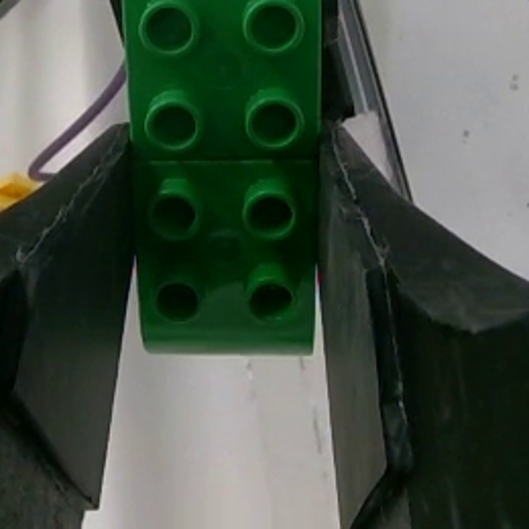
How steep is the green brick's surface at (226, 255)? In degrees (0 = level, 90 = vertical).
60 degrees
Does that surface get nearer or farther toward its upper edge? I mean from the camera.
nearer
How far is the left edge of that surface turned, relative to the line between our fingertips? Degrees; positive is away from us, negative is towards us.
-2
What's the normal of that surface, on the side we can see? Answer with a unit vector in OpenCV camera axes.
(0.03, 0.48, -0.88)
